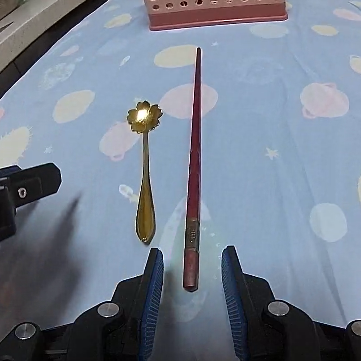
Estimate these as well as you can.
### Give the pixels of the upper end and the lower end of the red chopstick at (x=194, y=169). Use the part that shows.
(x=198, y=47) and (x=190, y=291)

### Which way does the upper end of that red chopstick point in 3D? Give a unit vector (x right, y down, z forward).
x=0.06, y=-0.81, z=0.59

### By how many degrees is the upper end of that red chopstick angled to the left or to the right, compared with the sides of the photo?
2° right

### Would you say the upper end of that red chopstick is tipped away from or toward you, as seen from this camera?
away

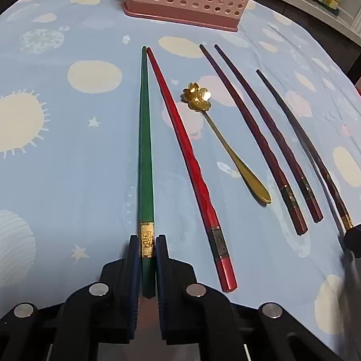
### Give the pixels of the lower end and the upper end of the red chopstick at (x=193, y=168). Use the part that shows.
(x=231, y=291) and (x=147, y=48)

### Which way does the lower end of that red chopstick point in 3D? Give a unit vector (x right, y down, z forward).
x=0.26, y=0.86, z=-0.44

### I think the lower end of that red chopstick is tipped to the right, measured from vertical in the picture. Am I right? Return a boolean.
true

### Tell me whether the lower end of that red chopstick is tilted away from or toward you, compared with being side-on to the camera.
toward

